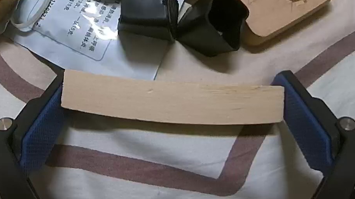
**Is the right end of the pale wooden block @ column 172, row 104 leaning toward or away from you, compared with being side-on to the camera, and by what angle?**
5° away

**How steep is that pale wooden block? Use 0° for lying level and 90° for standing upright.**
0°

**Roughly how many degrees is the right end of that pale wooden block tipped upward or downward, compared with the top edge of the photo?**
5° down

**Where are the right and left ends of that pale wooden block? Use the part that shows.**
column 283, row 106 and column 61, row 87

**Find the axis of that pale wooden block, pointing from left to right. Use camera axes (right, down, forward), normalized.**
[0.99, 0.09, 0.09]

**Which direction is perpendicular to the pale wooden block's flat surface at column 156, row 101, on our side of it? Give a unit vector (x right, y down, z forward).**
[0.08, 0.02, -1.00]

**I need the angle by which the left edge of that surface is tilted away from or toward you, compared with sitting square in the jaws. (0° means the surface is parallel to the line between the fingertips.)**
3° toward

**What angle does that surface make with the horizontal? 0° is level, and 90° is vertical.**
10°

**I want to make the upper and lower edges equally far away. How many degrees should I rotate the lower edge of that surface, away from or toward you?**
Turn it 2° toward me

